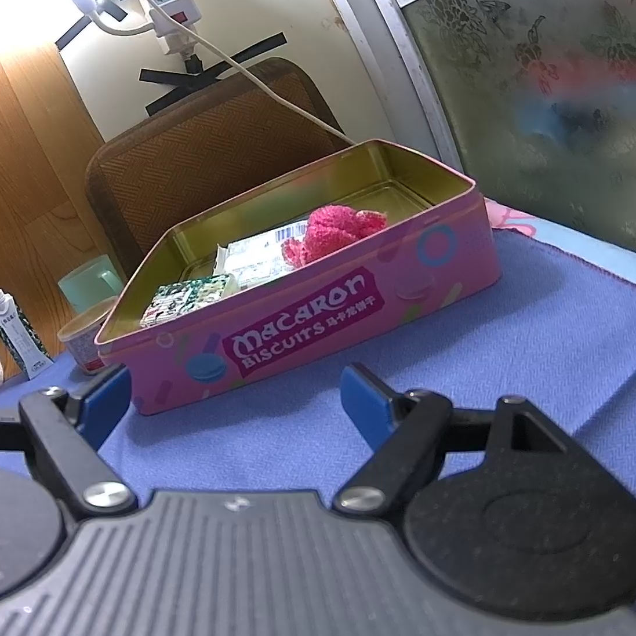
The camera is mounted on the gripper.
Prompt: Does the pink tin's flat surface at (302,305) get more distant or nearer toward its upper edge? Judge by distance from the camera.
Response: nearer

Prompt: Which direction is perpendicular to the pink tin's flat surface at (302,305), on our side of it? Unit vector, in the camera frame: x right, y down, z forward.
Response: [0.12, 0.51, -0.85]

